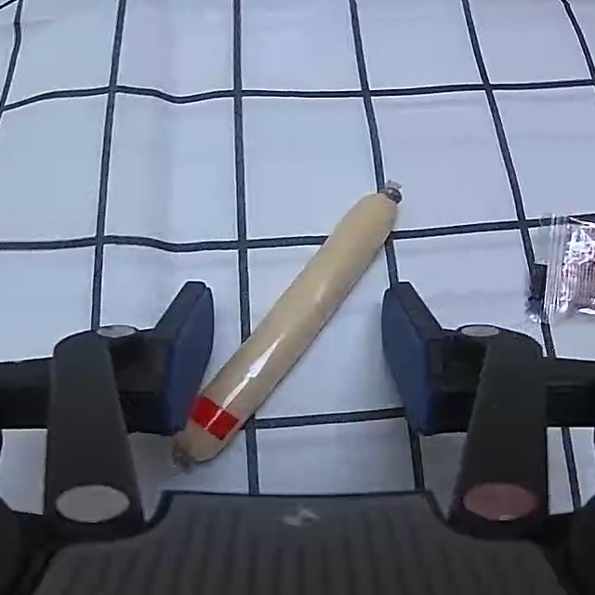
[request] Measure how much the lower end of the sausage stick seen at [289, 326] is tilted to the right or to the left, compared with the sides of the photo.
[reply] To the left by 38°.
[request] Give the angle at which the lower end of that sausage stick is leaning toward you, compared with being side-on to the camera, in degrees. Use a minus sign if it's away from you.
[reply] 17
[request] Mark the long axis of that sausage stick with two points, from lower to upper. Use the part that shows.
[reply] [179, 464] and [396, 184]
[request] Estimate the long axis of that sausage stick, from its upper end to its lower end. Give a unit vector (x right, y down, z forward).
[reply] [-0.58, 0.75, -0.32]
